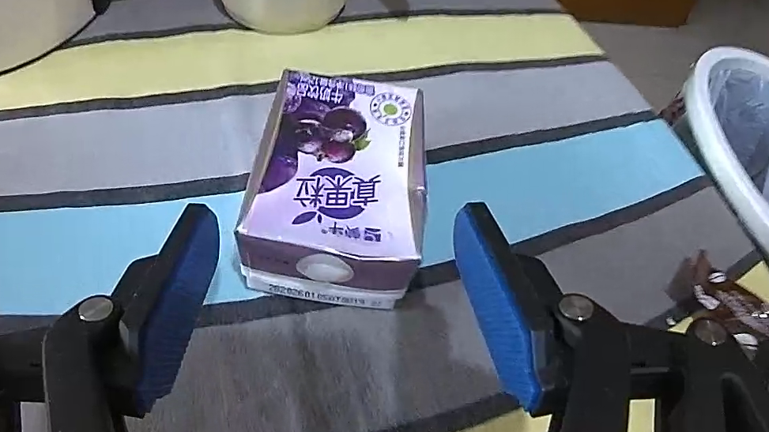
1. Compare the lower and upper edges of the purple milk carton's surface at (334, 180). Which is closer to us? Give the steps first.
Normal (right, down, forward): [0.21, -0.54, -0.81]
Result: The lower edge
